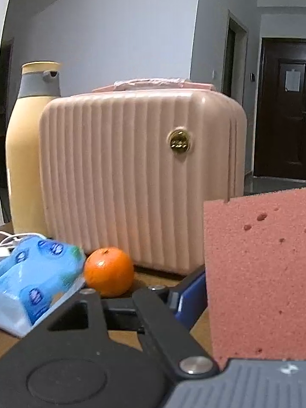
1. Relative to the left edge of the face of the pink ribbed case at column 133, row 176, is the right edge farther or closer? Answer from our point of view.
closer
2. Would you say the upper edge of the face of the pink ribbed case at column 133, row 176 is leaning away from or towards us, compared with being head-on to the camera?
towards us
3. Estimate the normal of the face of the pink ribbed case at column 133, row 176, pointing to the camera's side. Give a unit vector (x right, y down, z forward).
[-0.48, 0.26, -0.84]
